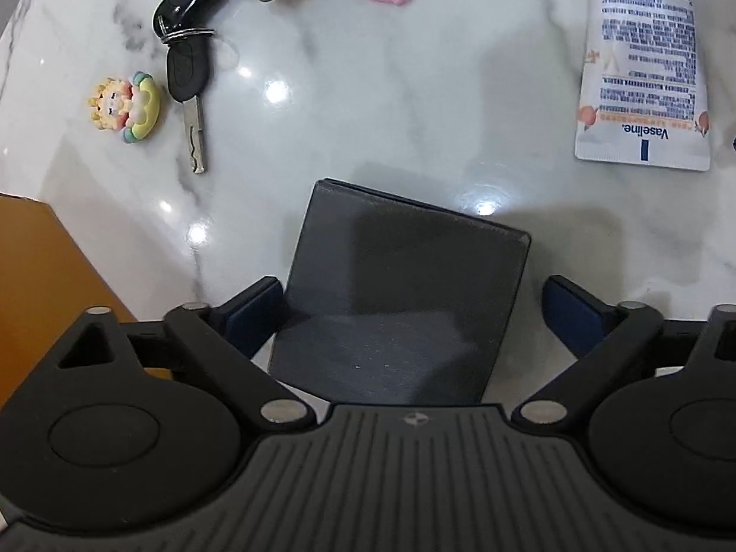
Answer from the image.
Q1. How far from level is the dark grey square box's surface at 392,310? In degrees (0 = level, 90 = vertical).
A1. 1°.

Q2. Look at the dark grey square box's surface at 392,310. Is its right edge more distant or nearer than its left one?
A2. Nearer.

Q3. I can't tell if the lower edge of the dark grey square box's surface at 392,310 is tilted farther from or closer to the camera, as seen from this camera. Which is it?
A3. Farther from the camera.

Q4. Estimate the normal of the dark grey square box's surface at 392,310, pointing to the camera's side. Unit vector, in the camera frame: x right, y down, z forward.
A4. [-0.25, 0.09, -0.96]

